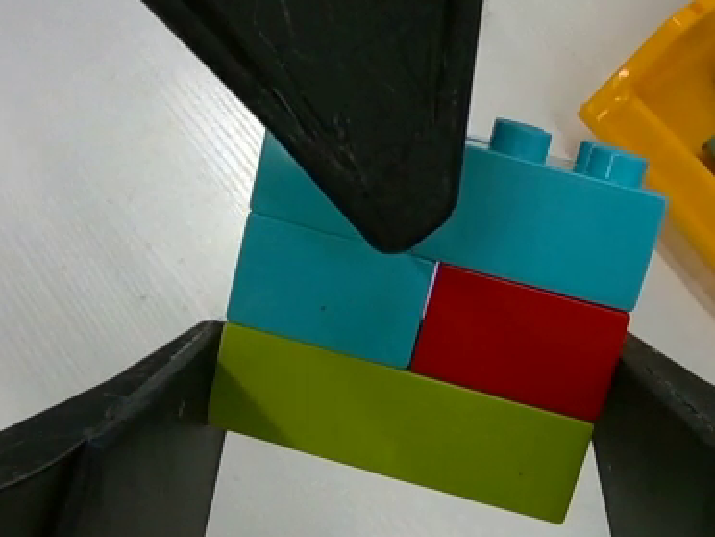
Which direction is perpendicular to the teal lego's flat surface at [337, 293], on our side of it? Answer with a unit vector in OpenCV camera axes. (-0.18, 0.19, -0.97)
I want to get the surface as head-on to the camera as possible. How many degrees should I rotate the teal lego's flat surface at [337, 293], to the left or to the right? Turn it 12° right.
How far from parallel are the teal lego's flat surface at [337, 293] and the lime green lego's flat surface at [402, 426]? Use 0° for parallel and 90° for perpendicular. 1°.
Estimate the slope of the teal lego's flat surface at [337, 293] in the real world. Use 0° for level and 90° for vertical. 31°.
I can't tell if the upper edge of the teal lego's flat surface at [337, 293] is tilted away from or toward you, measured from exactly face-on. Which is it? Toward.
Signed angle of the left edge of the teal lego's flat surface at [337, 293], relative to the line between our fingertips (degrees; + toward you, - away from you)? -6
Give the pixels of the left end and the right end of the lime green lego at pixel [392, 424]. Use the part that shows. [211, 367] and [579, 482]
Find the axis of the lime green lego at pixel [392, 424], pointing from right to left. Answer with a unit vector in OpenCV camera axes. (-0.95, -0.29, 0.10)
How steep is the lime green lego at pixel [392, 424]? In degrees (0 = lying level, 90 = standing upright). 6°.
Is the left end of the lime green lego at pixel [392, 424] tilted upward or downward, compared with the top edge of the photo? Up.
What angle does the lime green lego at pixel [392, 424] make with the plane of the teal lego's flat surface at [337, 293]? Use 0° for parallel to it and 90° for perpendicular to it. 1°.
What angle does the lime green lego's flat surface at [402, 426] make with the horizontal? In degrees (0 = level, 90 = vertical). 32°.
